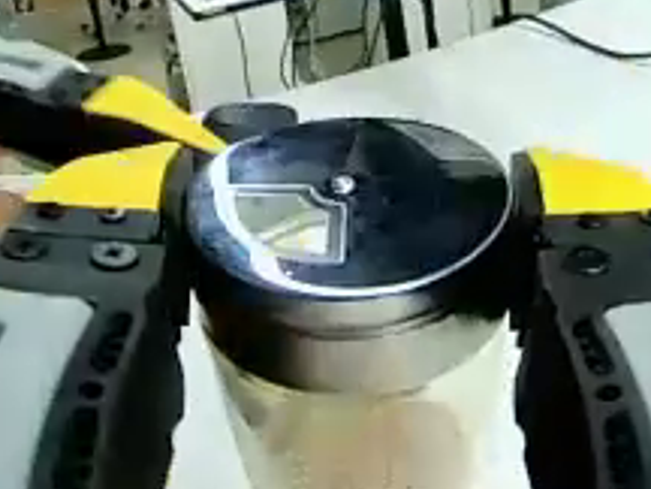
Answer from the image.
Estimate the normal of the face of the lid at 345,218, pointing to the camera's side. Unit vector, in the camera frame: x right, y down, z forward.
[-0.04, -0.71, -0.70]
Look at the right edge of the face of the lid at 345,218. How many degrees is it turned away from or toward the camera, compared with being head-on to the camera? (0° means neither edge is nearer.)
2° toward.
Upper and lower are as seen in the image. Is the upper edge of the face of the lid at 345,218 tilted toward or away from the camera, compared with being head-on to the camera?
Away.
